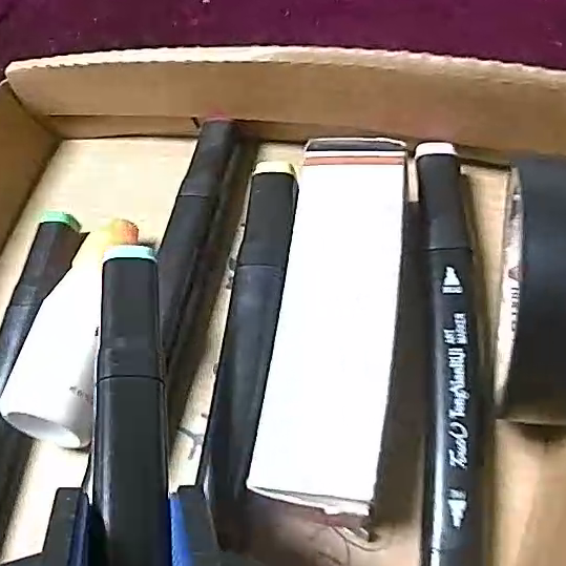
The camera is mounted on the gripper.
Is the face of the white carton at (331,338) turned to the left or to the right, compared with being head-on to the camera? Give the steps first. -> Normal (right, down, forward): x=-0.22, y=-0.46, z=-0.86
Result: left
